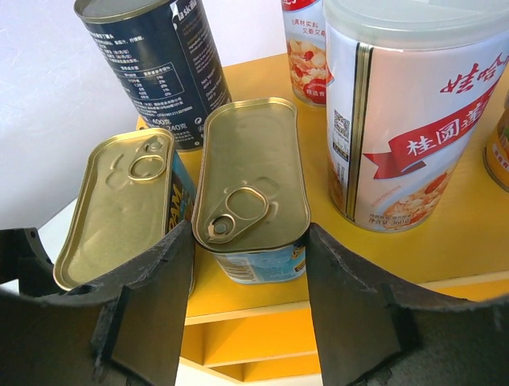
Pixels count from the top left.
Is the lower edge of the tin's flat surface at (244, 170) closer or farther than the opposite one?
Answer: closer
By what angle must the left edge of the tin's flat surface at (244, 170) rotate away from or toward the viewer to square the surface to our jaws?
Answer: turn it 10 deg toward the viewer
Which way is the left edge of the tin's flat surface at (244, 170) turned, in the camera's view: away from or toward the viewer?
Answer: away
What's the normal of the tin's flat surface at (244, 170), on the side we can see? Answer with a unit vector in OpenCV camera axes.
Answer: (-0.17, -0.56, -0.81)
